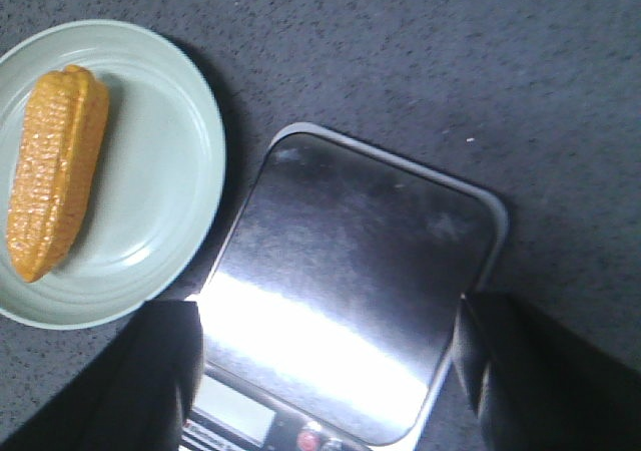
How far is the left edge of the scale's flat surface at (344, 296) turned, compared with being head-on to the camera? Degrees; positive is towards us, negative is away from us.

-5

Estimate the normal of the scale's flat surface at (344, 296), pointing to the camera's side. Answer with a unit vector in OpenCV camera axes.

[-0.14, -0.06, -0.99]

